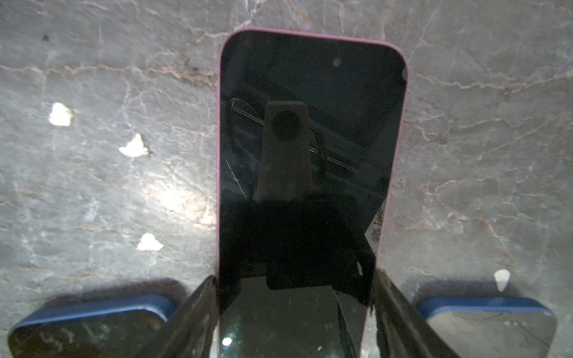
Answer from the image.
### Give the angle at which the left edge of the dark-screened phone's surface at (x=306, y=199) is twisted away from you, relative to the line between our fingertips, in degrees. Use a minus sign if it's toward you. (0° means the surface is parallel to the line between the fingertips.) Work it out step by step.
Normal (right, down, forward): (0.04, 0.20, -0.98)
Line between the fingertips: (1.00, 0.00, -0.03)
Result: -4

